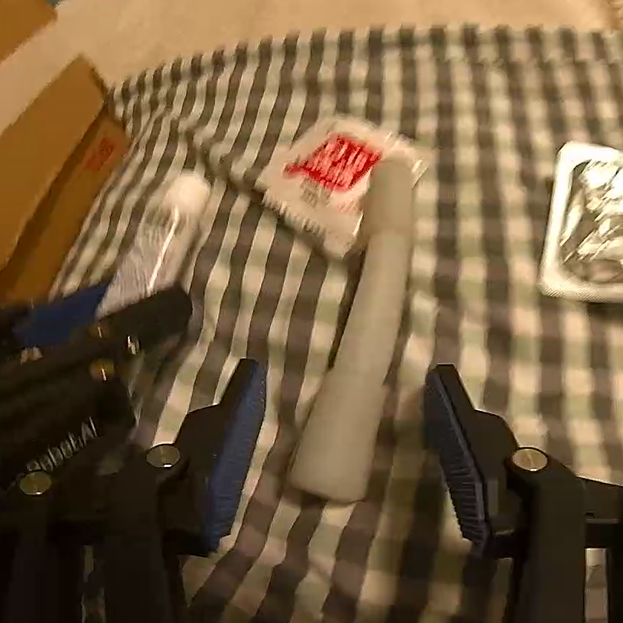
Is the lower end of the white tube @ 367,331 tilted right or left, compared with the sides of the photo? Left
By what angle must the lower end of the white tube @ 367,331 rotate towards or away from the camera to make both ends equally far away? Turn it away from the camera by 23°
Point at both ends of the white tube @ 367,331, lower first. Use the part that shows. 325,499 and 406,160
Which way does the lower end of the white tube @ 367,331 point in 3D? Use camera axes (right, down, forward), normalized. x=-0.27, y=0.90, z=-0.35
